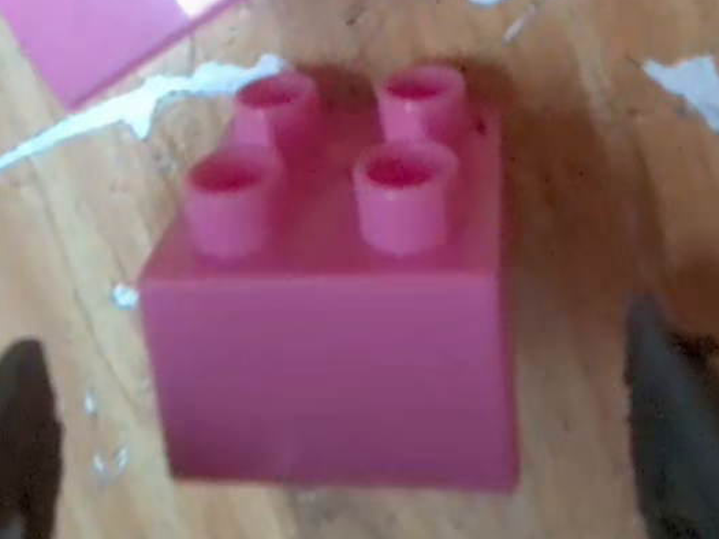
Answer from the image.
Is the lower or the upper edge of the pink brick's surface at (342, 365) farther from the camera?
lower
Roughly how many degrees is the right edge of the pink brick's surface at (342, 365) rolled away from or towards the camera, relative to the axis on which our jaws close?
11 deg towards
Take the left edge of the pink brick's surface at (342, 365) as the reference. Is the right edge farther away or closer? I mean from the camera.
closer
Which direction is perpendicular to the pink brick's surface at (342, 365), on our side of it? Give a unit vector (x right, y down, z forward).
x=-0.18, y=0.53, z=-0.83
